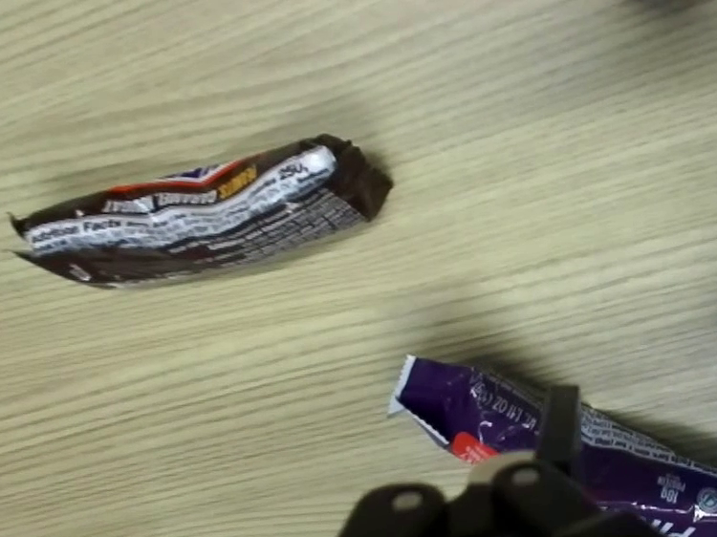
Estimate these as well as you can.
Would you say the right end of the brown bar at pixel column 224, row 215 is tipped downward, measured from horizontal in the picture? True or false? False.
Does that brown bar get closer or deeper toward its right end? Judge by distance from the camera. Closer.
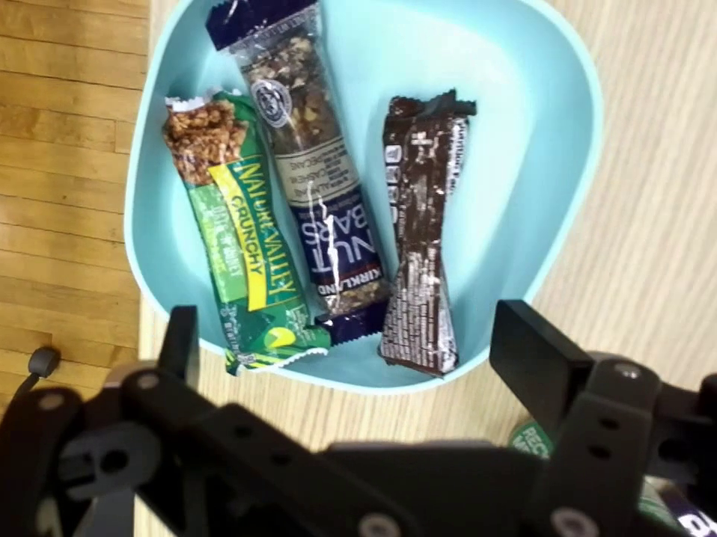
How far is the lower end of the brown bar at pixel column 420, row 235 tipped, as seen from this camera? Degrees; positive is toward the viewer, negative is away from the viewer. -4
